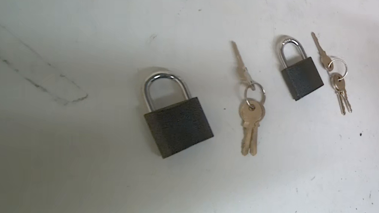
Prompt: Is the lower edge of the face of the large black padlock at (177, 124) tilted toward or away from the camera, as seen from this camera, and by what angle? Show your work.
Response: Normal (right, down, forward): (0.13, -0.19, -0.97)
Result: 8 deg toward the camera

